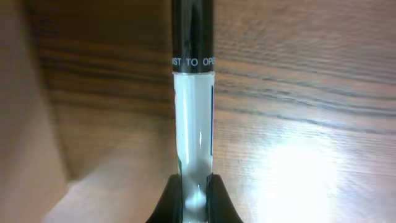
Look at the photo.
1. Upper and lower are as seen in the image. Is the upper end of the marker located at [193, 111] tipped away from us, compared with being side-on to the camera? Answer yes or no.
No.
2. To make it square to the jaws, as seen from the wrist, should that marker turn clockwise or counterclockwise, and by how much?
Turn it clockwise by 1 degree.
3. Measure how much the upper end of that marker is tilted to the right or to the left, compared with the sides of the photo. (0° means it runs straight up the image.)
To the left by 1 degree.
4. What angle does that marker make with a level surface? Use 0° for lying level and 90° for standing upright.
5 degrees.
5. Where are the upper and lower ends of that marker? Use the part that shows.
[192, 0] and [194, 222]
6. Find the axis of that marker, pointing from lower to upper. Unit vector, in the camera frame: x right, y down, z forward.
(0.00, -0.96, -0.28)
